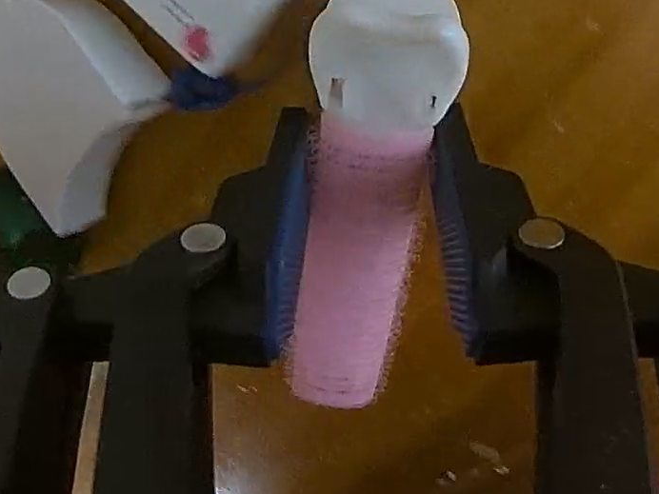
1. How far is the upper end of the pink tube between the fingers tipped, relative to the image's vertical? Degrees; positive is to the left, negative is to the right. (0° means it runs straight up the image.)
-10
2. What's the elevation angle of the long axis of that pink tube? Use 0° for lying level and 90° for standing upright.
8 degrees.
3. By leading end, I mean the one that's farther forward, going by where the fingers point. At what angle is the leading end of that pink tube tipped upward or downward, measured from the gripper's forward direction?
74 degrees up.
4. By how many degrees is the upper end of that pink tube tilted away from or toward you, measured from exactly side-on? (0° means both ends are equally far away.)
29 degrees toward.
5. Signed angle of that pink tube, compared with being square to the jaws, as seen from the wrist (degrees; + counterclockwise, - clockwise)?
-10
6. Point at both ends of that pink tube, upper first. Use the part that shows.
column 381, row 122 and column 329, row 406
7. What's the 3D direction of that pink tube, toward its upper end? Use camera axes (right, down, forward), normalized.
(0.15, -0.89, -0.44)
